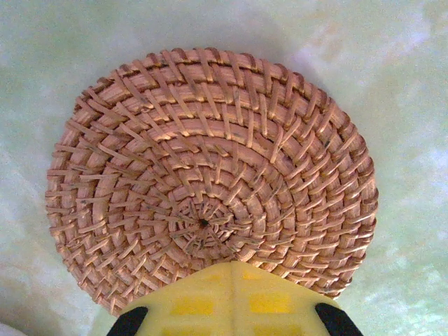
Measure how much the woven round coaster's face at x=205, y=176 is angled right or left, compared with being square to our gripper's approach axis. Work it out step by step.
Normal (right, down, forward): x=-0.04, y=0.30, z=-0.95
Fingers: x=0.01, y=-0.42, z=0.91
Result: 1 degree left
